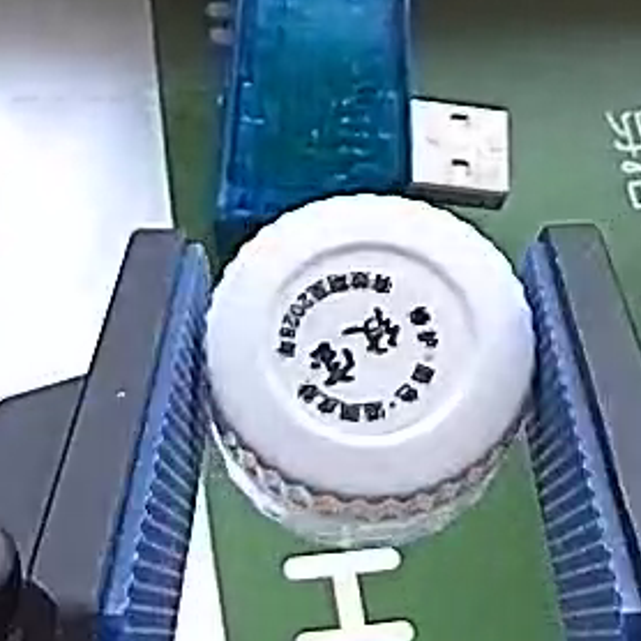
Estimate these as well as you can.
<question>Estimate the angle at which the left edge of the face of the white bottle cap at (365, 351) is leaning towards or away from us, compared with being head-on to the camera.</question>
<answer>4 degrees towards.</answer>
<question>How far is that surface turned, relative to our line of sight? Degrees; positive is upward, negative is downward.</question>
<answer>12</answer>
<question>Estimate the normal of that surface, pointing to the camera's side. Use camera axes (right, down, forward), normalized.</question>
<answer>(0.03, -0.23, -0.97)</answer>
